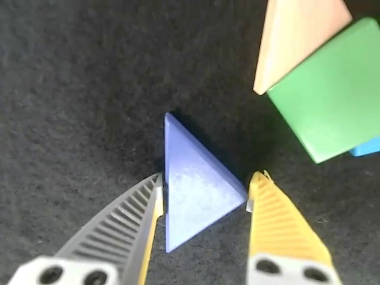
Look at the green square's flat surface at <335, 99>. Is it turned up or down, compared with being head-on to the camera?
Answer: down
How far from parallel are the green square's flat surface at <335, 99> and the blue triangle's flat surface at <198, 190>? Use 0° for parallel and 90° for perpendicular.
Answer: 4°
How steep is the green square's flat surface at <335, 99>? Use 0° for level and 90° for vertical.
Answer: 7°
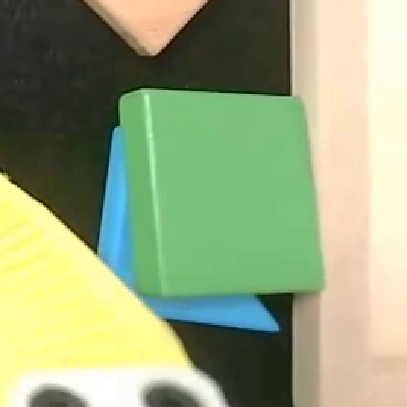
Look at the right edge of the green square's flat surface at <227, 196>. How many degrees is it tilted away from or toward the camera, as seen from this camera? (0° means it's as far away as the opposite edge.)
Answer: 36° away
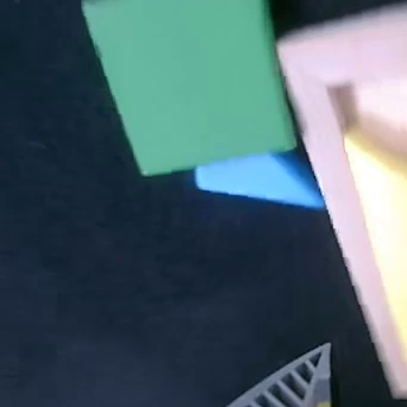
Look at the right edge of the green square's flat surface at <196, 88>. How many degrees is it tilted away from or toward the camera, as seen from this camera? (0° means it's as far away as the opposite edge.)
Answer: 27° toward
